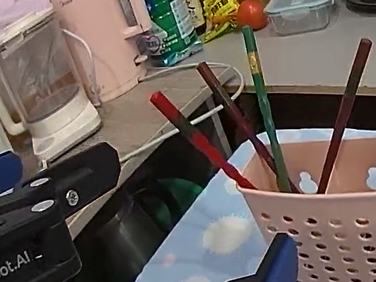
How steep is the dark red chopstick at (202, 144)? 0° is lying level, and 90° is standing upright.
70 deg
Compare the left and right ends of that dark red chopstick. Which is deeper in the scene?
The right end
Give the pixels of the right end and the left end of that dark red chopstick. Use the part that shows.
(253, 192) and (152, 94)
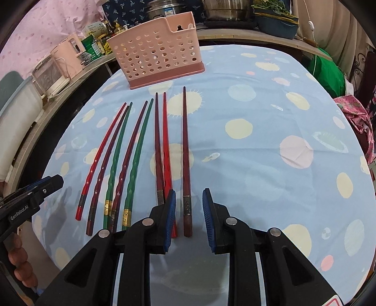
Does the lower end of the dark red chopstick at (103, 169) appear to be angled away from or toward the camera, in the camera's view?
Toward the camera
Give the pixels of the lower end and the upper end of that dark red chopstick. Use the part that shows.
(89, 235) and (128, 105)
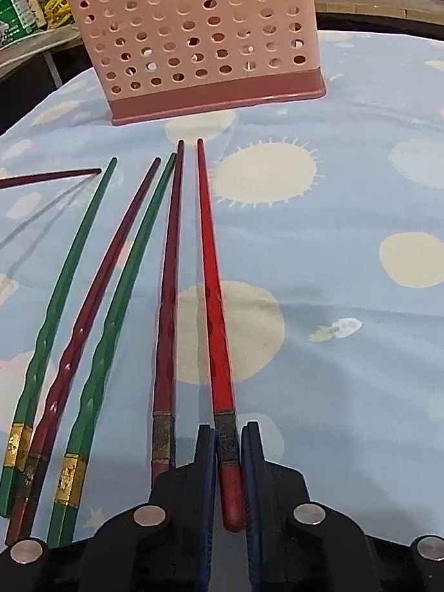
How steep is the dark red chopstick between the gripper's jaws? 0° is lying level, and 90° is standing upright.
4 deg
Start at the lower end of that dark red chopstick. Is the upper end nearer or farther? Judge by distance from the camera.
Farther
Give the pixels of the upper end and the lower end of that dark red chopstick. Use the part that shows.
(199, 139) and (236, 531)
